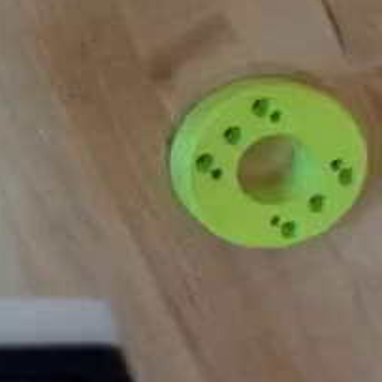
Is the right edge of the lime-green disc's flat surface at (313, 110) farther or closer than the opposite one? farther
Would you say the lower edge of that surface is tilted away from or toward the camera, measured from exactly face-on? away from the camera
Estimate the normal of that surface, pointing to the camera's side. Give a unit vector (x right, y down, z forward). [0.42, 0.33, -0.85]
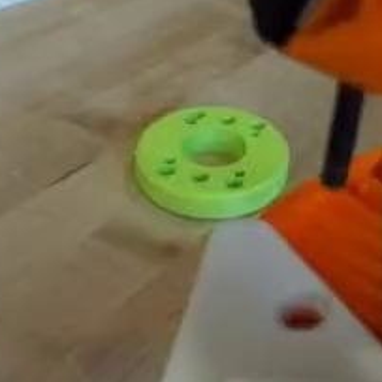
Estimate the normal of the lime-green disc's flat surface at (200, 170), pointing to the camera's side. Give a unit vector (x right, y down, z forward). [-0.02, -0.75, -0.67]
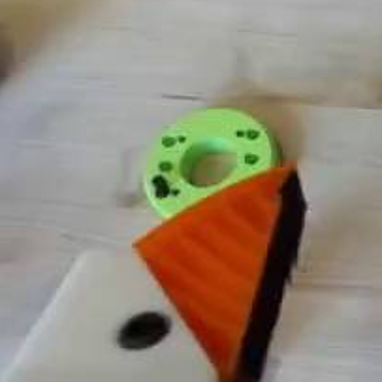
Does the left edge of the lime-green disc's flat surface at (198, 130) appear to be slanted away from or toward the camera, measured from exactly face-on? away from the camera
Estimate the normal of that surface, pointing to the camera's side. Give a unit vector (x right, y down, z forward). [-0.33, -0.43, -0.84]
